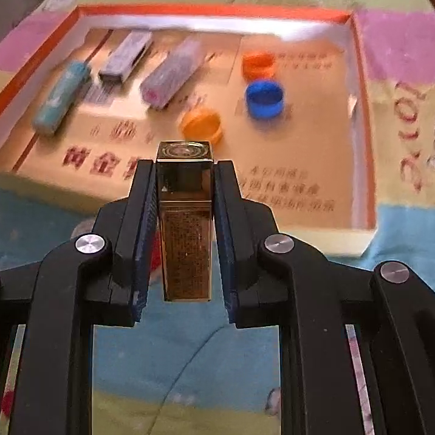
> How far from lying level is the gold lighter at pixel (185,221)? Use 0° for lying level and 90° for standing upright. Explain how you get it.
Ends: lower (188,302); upper (182,140)
Axis, upper to lower (right, down, forward): [0.04, 0.99, 0.13]
Up: [-0.06, -0.49, -0.87]
Result: 36°
